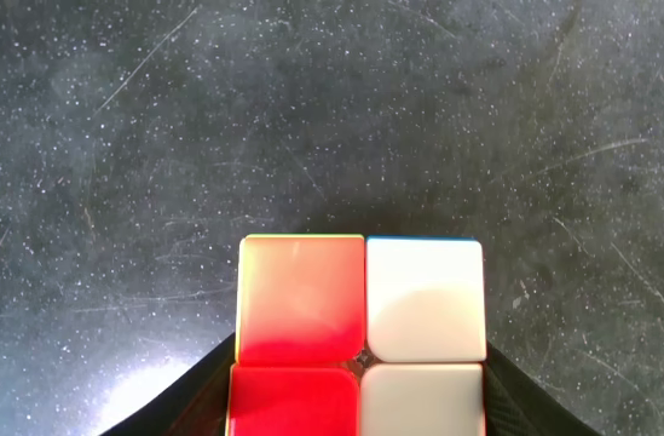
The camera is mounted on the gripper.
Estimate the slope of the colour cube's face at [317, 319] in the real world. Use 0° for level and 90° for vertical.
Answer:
2 degrees
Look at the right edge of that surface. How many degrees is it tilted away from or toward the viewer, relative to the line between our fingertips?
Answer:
Away by 4 degrees
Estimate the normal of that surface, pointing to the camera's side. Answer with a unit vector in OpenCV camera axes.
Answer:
(0.00, -0.20, -0.98)
